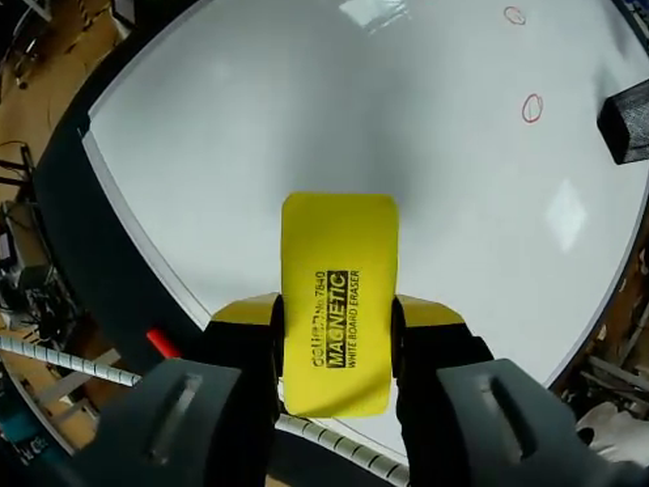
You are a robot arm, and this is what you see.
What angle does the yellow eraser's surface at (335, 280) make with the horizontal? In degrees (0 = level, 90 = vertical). 10 deg
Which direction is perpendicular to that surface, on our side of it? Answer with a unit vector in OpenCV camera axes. [-0.03, -0.05, -1.00]
